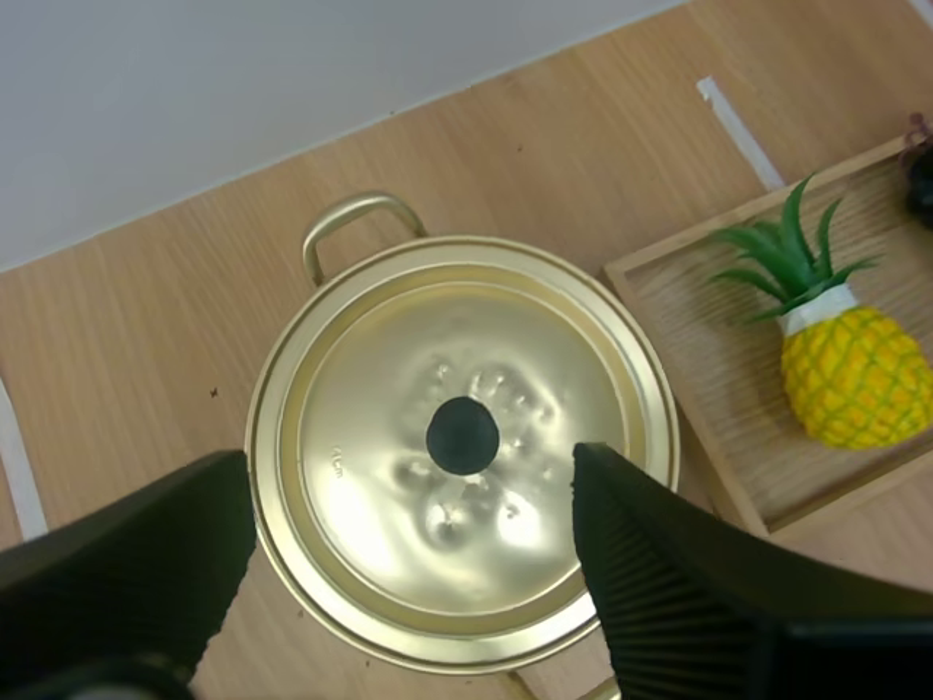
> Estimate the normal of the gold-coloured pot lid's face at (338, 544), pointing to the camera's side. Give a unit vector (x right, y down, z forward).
[-0.01, -0.25, -0.97]
